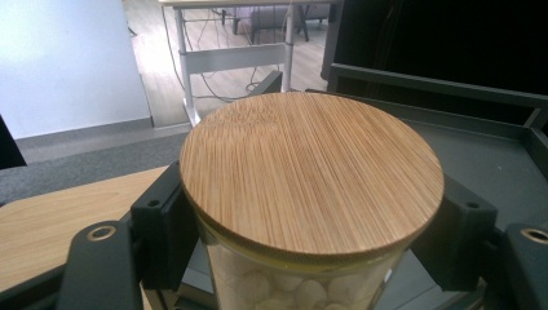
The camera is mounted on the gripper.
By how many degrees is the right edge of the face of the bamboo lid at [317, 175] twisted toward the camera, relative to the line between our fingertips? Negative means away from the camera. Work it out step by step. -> Normal (right, down, forward): [0.04, -0.76, -0.65]
Line between the fingertips: [1.00, 0.00, 0.00]
Result: -2
